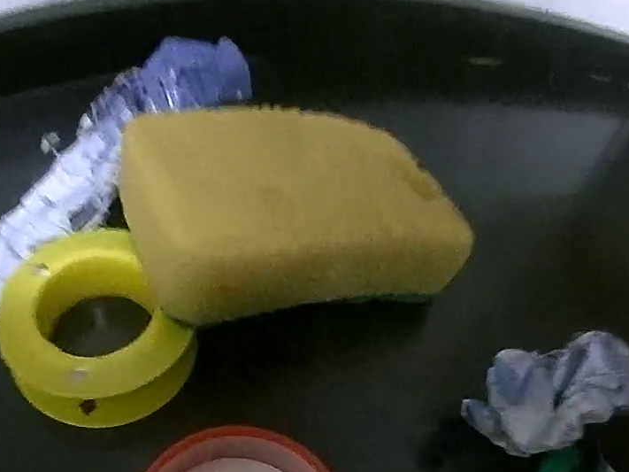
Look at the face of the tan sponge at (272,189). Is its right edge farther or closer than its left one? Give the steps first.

Normal (right, down, forward): (0.36, -0.66, -0.66)
Result: Farther.

